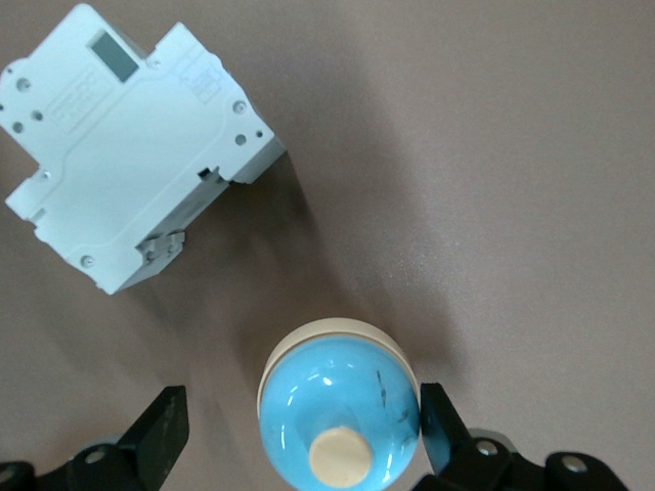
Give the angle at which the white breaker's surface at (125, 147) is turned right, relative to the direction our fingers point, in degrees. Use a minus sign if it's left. 0
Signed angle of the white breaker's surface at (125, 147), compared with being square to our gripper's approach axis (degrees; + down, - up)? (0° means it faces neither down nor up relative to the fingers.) 0
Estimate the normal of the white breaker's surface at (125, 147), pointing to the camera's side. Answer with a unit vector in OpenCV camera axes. x=0.00, y=0.11, z=-0.99
